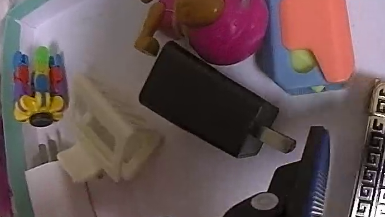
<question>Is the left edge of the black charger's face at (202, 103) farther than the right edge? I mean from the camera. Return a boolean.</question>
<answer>True</answer>
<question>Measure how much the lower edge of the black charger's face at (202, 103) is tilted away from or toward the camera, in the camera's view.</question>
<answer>5° toward the camera</answer>
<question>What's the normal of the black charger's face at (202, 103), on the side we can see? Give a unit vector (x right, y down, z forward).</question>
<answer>(-0.36, -0.07, -0.93)</answer>
